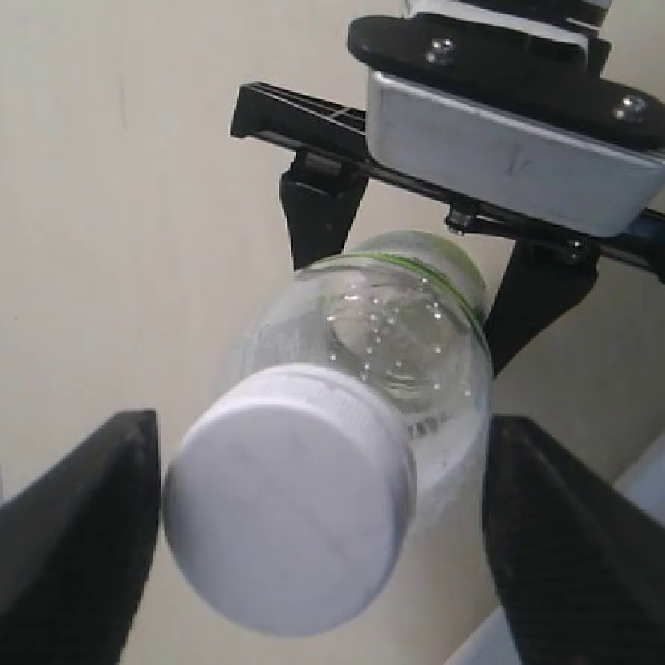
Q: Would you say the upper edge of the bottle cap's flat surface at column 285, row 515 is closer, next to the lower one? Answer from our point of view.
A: yes
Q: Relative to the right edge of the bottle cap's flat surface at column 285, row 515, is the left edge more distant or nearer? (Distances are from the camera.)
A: more distant
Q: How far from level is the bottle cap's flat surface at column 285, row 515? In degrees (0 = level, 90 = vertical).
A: 10 deg
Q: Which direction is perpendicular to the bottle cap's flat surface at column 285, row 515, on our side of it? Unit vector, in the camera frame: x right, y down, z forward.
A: (-0.31, 0.14, -0.94)
